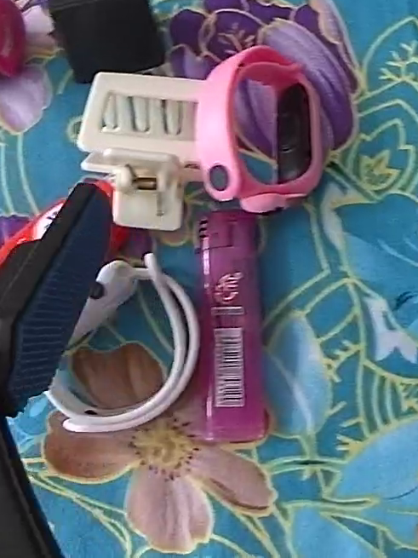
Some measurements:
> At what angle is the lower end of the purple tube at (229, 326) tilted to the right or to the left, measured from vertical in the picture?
2° right
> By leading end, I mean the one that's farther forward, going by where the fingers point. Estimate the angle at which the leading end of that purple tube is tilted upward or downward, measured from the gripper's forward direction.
38° up
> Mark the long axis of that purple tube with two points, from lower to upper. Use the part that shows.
(233, 442) and (225, 209)
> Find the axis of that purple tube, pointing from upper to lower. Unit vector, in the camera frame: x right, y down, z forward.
x=0.01, y=0.98, z=-0.20
